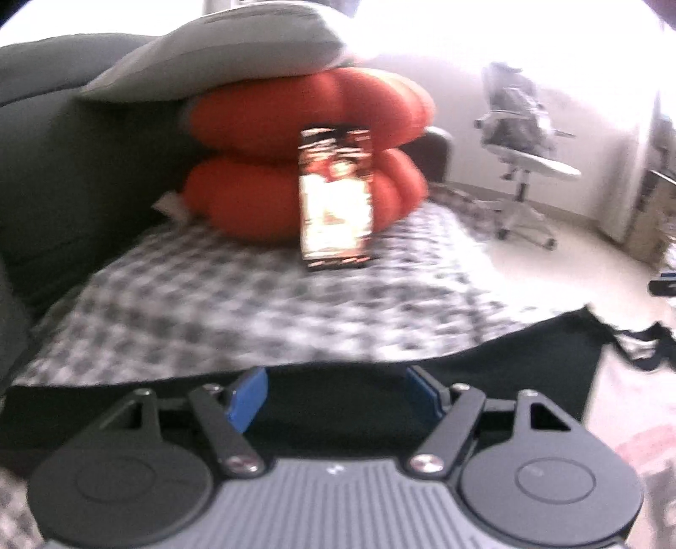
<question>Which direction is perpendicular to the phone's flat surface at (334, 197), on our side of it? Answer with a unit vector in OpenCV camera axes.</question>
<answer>(0.23, 0.23, -0.95)</answer>
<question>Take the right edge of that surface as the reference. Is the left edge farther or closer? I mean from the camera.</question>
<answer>Closer</answer>
